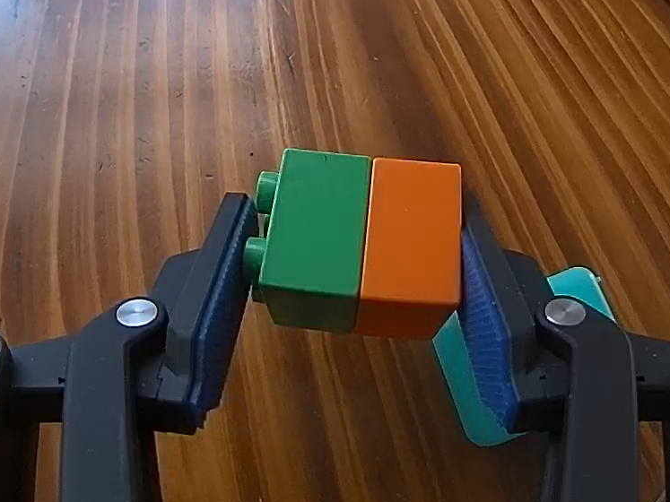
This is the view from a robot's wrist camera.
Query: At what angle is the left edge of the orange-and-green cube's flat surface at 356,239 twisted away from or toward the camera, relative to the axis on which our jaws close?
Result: 1° toward
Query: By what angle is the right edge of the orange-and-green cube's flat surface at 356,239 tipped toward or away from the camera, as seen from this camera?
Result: 4° away
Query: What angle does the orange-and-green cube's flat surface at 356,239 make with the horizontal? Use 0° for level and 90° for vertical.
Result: 1°
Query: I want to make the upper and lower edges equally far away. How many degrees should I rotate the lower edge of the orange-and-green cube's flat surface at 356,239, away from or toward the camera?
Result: turn it 26° away from the camera
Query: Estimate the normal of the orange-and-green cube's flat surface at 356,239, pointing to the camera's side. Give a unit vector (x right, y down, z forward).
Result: x=0.02, y=-0.41, z=-0.91
